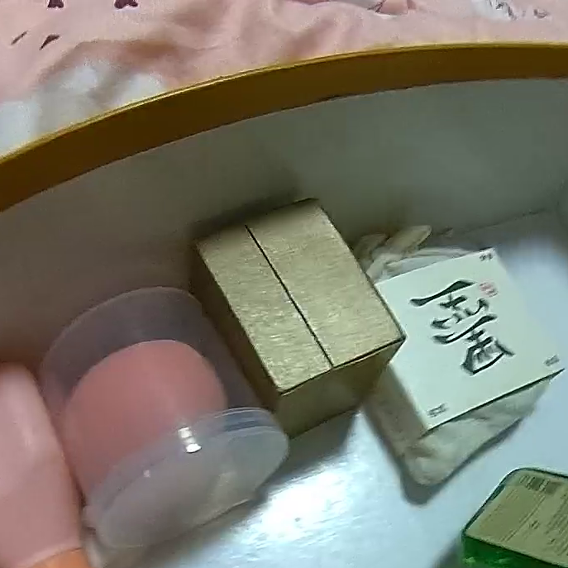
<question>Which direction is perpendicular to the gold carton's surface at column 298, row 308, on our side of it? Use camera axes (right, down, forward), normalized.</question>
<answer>x=0.16, y=-0.51, z=-0.85</answer>
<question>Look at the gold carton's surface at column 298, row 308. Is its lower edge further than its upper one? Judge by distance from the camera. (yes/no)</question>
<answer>No.</answer>
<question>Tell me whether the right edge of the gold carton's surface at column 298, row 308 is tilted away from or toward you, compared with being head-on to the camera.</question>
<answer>Away.</answer>
